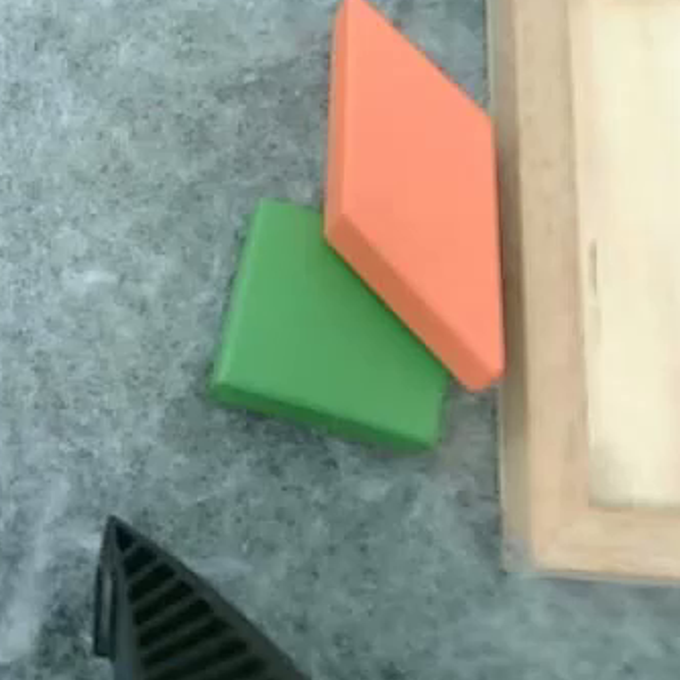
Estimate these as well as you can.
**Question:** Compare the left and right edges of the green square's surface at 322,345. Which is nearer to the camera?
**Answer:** The left edge.

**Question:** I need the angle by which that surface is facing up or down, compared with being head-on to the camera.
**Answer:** 19 deg up.

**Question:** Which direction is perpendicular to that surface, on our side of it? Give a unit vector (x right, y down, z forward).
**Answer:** x=0.30, y=-0.32, z=-0.90

